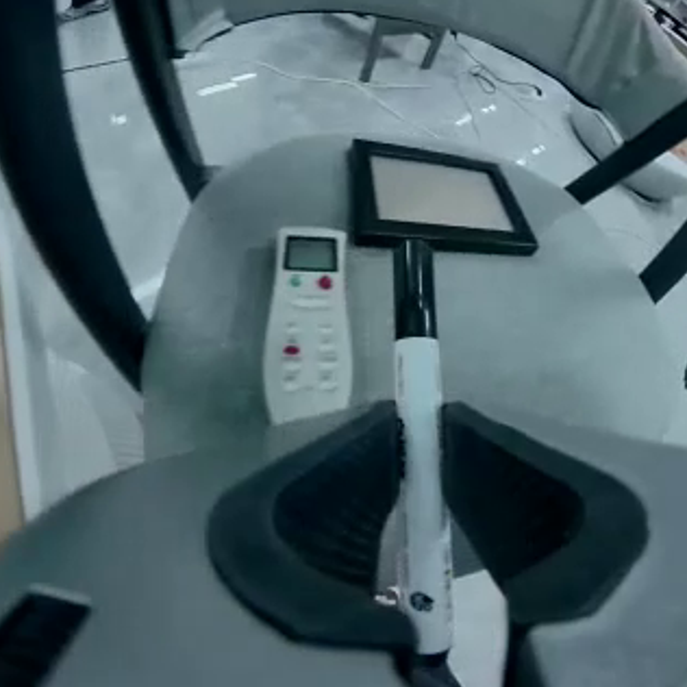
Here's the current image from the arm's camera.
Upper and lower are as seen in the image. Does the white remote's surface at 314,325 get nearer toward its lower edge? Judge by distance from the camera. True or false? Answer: true
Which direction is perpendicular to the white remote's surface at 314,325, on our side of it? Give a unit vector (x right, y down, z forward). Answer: [0.10, -0.41, -0.90]
